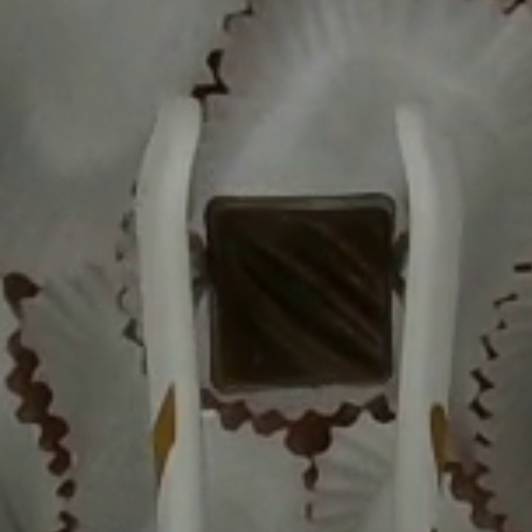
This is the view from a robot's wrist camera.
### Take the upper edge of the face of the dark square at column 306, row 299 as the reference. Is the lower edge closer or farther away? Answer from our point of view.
farther away

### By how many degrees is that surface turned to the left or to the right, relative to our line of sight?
to the right by 1 deg

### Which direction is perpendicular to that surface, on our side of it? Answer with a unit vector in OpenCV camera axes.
x=0.00, y=0.32, z=-0.95

